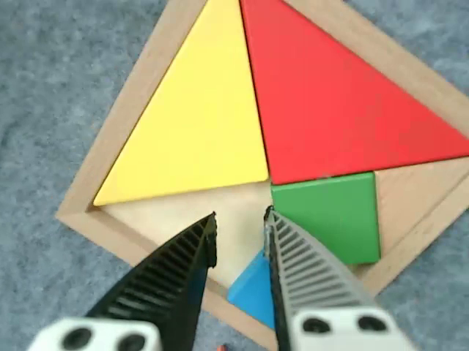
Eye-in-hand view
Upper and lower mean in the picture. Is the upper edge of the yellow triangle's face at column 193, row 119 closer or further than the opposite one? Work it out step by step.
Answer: Normal (right, down, forward): [-0.11, 0.30, -0.95]
Result: Closer
